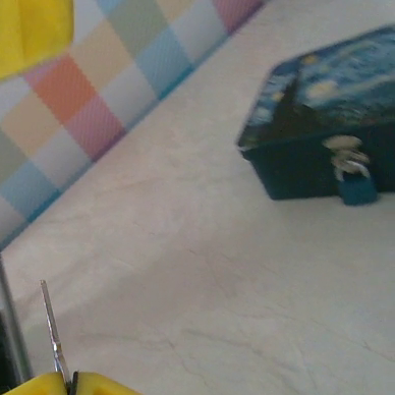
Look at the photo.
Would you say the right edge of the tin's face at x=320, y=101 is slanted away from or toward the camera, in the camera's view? Toward.
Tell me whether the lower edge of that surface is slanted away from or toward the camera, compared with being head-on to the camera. Toward.
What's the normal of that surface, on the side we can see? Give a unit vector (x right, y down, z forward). [-0.46, -0.67, -0.59]
